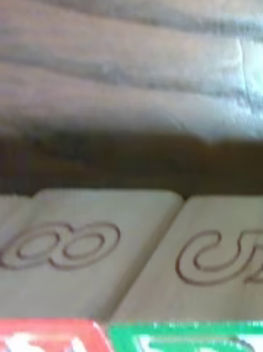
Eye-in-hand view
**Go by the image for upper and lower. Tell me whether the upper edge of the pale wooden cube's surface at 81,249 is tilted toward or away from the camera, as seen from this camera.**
away

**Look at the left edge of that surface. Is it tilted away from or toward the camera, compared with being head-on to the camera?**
away

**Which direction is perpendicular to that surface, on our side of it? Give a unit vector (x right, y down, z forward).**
[-0.27, -0.78, -0.57]

